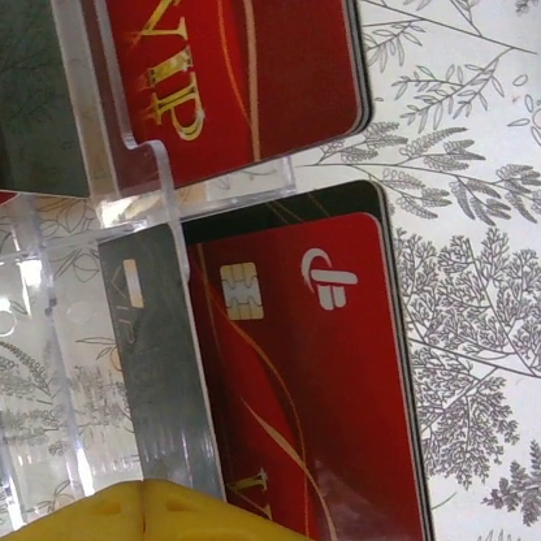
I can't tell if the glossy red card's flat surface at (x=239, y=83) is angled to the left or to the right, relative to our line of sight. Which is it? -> Left
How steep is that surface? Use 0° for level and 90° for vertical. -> 52°
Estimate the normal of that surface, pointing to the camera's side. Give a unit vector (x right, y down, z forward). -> x=-0.49, y=0.17, z=-0.86
